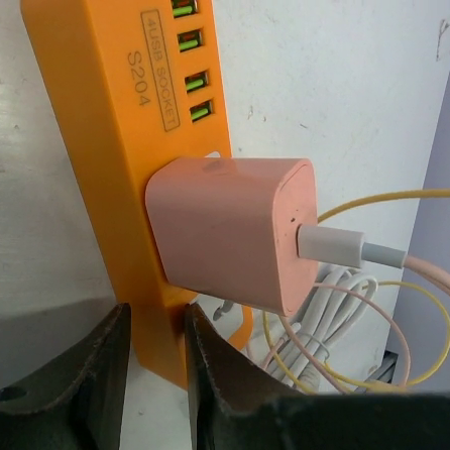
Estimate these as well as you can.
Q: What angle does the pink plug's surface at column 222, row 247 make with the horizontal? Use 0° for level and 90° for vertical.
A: 83 degrees
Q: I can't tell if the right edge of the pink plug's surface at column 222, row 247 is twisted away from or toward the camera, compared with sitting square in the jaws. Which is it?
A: Toward the camera
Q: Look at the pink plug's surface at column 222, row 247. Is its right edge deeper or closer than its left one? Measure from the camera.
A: Closer
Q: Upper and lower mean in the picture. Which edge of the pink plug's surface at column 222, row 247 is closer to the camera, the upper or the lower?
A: The upper edge
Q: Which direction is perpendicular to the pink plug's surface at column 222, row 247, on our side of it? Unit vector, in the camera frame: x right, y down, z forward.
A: x=-0.48, y=0.49, z=-0.73
